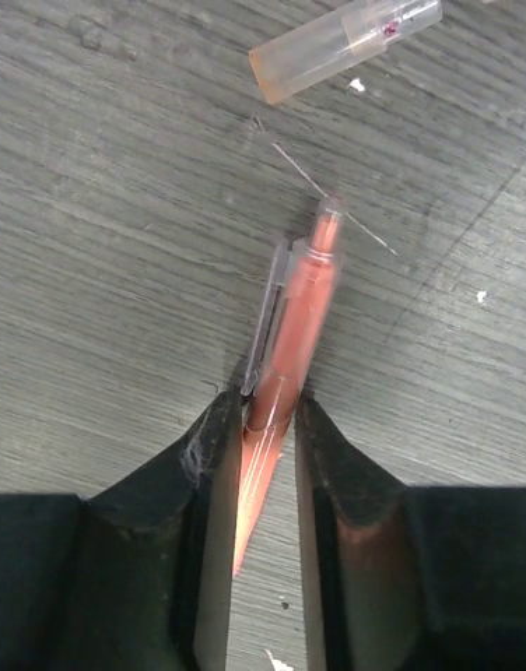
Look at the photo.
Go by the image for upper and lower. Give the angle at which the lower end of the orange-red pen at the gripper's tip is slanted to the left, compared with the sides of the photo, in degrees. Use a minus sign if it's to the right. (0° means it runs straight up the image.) 16
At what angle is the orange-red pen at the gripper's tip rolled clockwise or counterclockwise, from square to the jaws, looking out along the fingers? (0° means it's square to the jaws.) 12 degrees CW.
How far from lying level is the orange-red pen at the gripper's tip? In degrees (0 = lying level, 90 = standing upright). 2 degrees.
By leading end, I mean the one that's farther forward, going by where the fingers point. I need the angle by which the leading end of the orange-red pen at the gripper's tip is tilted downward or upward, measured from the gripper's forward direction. 72 degrees up.
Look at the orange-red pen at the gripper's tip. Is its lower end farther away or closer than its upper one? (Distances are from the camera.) Farther away.
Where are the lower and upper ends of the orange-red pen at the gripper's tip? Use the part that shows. <228, 570> and <333, 198>
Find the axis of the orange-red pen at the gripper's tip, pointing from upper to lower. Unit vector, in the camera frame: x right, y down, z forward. [-0.20, 0.83, 0.52]
